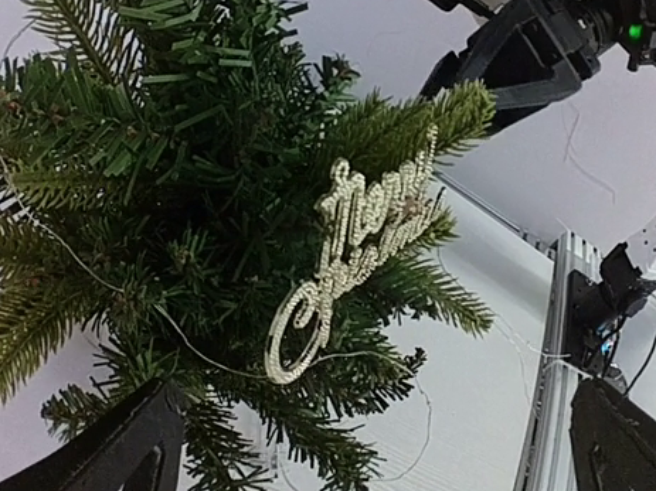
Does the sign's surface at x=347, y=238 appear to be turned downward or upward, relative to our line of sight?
down

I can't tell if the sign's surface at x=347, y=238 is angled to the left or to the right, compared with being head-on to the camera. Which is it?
right

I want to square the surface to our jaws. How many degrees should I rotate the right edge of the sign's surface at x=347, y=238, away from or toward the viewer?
turn it toward the viewer by 59°

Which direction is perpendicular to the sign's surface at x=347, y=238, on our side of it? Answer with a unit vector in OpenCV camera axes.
x=0.80, y=0.36, z=-0.47

